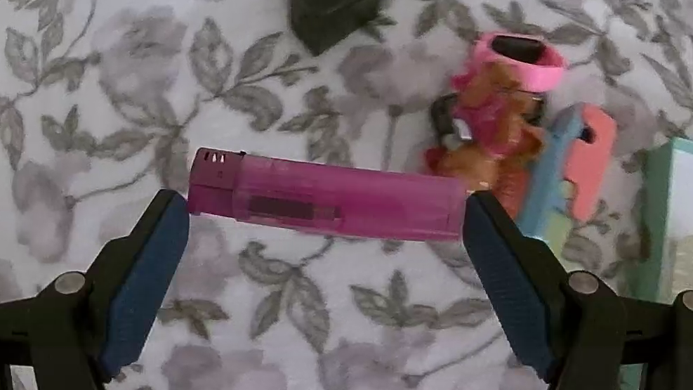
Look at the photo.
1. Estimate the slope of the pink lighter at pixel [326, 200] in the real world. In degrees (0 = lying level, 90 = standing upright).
3 degrees
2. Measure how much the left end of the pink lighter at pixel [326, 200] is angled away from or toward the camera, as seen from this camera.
4 degrees toward the camera
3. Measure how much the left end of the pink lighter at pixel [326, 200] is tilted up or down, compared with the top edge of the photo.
7 degrees up
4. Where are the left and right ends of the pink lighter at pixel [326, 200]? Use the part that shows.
[189, 177] and [464, 214]
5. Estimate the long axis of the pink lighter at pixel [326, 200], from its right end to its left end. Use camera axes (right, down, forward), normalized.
x=-0.99, y=-0.13, z=-0.11
